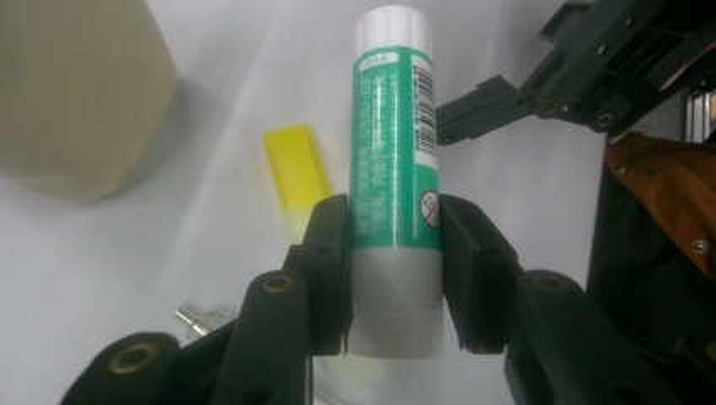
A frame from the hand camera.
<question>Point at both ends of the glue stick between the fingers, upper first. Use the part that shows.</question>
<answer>x=392, y=5 and x=397, y=357</answer>
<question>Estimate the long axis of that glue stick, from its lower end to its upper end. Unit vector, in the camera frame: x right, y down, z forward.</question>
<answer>(0.01, -0.98, 0.20)</answer>
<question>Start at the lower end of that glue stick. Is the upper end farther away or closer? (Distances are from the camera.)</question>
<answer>farther away</answer>
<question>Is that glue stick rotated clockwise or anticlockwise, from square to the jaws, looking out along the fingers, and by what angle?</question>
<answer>0 degrees</answer>
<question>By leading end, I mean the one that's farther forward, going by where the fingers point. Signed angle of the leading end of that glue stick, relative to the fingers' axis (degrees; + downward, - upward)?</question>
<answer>-61</answer>
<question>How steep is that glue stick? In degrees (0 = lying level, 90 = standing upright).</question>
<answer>4 degrees</answer>
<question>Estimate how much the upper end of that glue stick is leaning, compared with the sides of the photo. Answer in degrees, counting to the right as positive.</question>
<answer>-1</answer>
